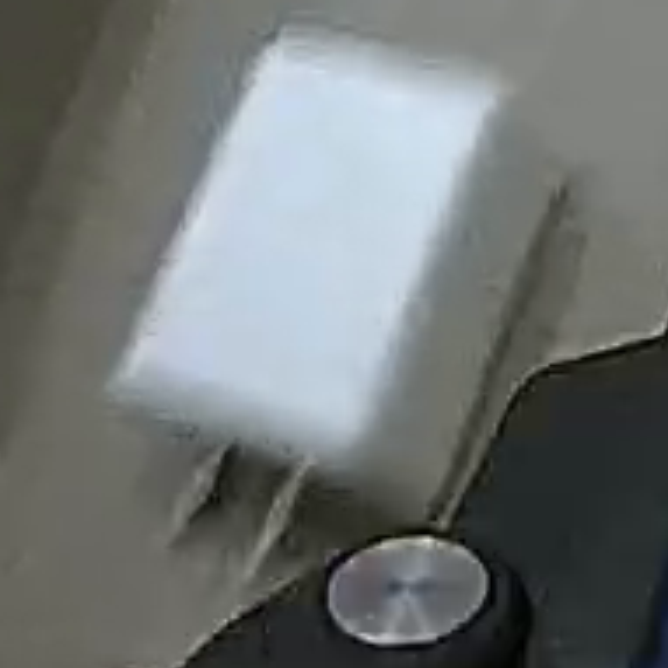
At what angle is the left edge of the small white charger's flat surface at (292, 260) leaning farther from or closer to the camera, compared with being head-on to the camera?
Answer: 33 degrees farther.
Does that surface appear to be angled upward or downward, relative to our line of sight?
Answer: Up.
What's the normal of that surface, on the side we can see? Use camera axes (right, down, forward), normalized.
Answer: x=-0.49, y=-0.37, z=-0.79
